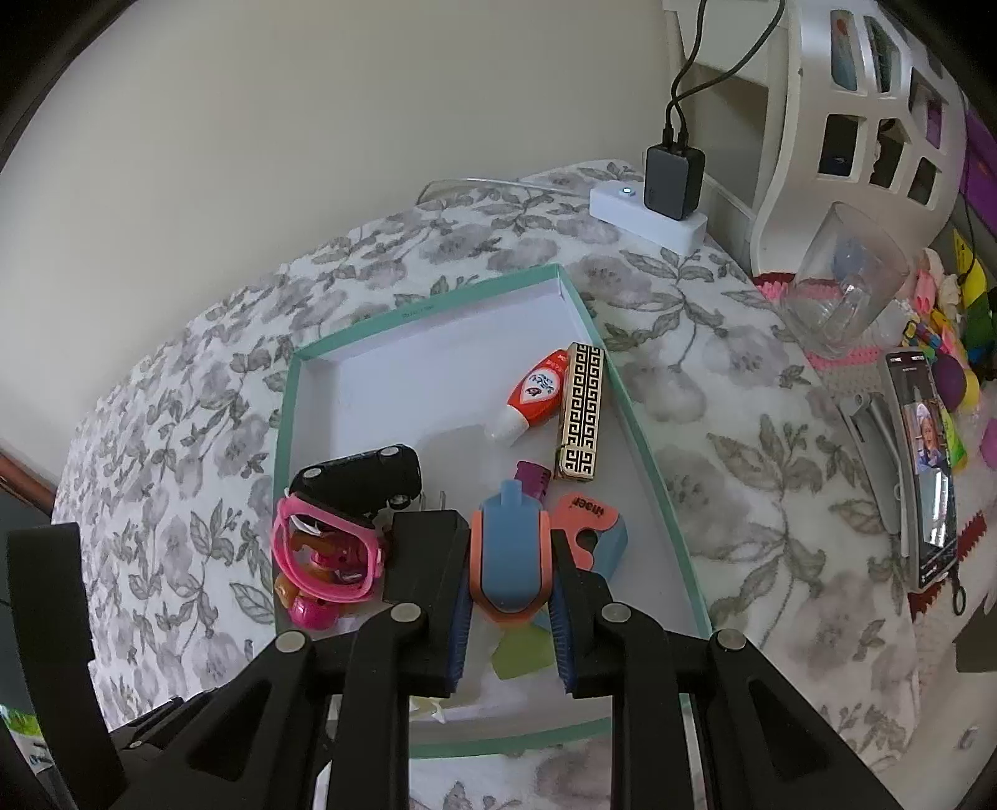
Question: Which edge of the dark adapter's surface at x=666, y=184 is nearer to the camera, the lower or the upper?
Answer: Upper

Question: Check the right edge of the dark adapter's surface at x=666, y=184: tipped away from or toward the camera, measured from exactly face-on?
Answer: Toward

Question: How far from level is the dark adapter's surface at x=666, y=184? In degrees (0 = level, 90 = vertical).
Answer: 89 deg

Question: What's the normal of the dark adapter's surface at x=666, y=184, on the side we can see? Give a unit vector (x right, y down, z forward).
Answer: x=-0.63, y=0.70, z=-0.33

